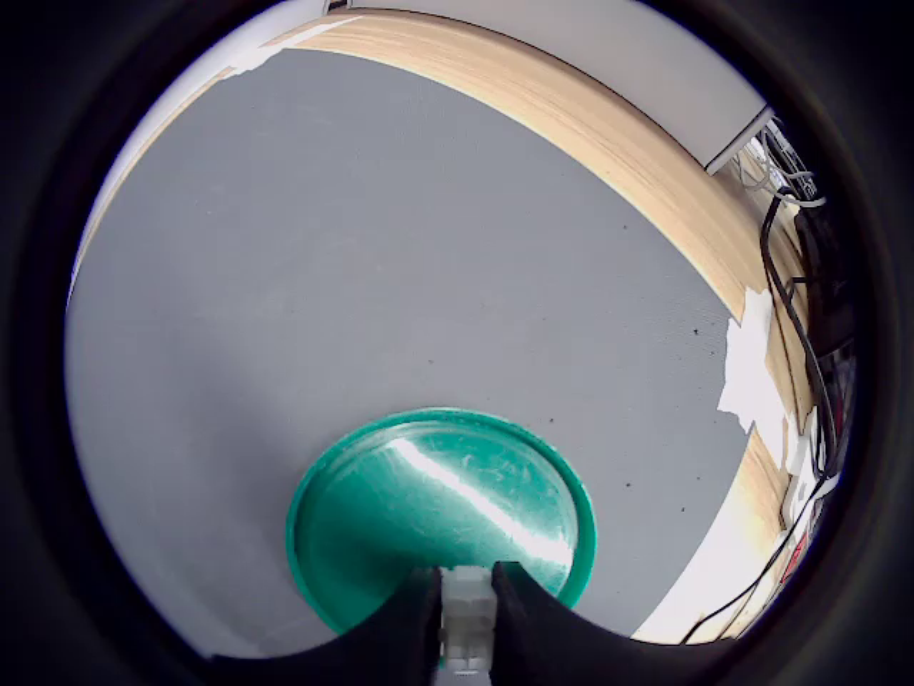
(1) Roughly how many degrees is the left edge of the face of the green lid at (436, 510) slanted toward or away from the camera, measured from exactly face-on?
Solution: Toward the camera by 5°.
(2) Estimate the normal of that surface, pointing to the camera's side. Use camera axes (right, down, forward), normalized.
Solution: x=0.14, y=-0.23, z=-0.96
